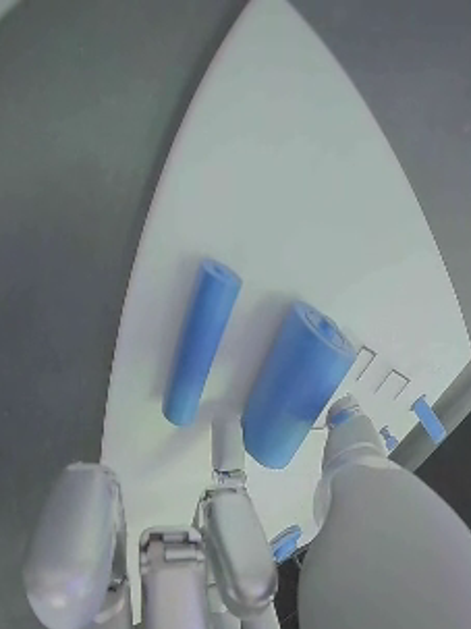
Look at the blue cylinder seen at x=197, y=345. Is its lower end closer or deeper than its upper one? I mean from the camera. Deeper.
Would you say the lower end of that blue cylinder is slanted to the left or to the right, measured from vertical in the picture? To the left.
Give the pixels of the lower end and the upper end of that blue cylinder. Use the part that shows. x=174, y=424 and x=225, y=266
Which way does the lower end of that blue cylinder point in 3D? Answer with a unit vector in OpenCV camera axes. (-0.41, 0.85, 0.34)
